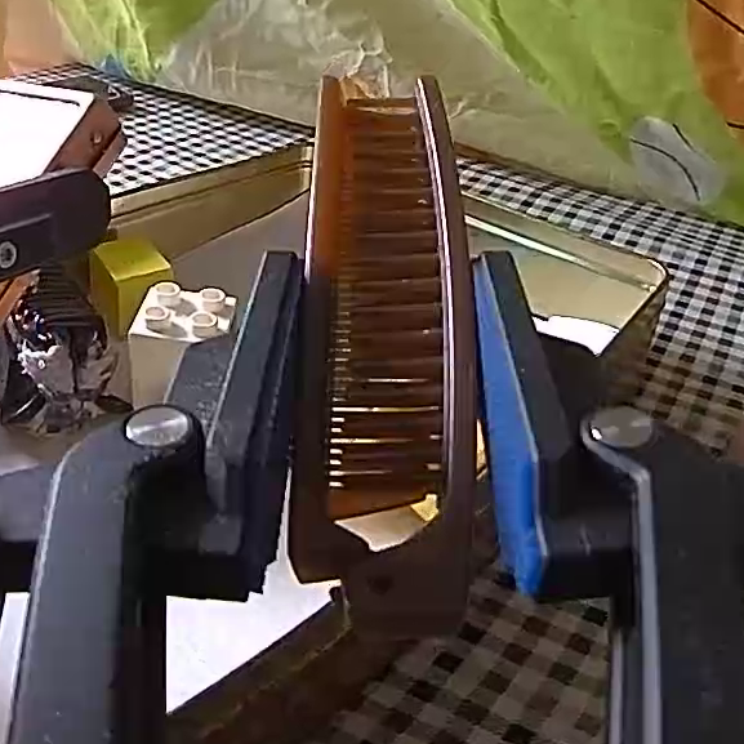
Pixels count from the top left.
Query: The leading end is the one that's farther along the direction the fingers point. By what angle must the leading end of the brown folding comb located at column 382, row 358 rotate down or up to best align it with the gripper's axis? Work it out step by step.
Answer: Ends: upper column 386, row 77; lower column 378, row 635
Axis, lower to upper (right, down, forward): x=0.02, y=-0.91, z=0.41
Fingers: x=0.01, y=-0.60, z=0.80
Result: turn it 29 deg down
